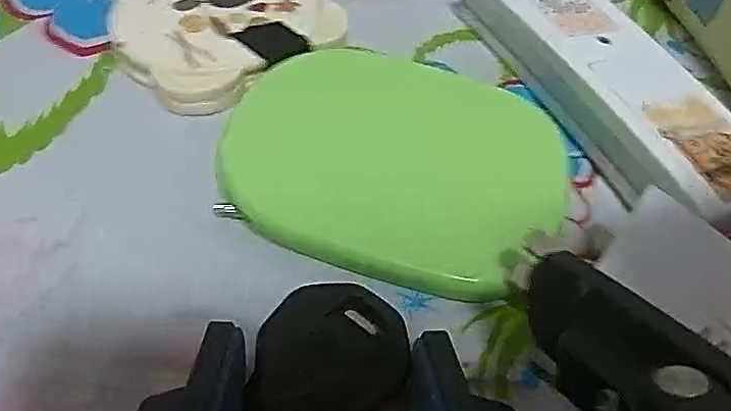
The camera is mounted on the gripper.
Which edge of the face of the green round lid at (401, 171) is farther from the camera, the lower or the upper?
Upper
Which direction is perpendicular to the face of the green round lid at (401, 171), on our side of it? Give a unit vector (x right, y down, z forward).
[0.10, -0.61, -0.79]
